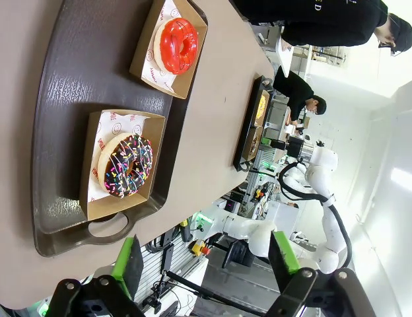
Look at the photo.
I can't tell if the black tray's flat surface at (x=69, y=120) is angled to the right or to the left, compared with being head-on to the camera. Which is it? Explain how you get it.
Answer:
Normal (right, down, forward): [0.86, 0.28, -0.42]
Result: Right.
